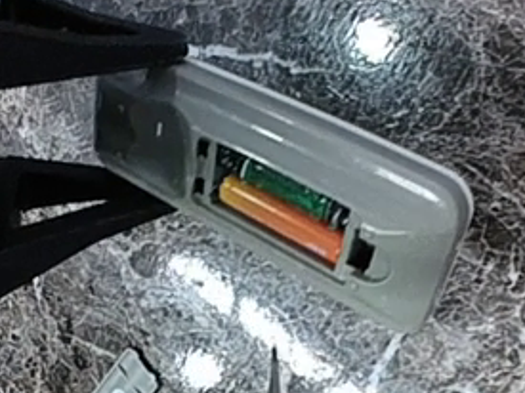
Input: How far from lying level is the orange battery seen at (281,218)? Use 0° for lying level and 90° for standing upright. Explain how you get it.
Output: Ends: left (220,184); right (342,252)
Axis, right to left (right, down, forward): [-0.78, -0.43, 0.46]
Up: [-0.51, -0.06, -0.86]
Result: 1 deg.
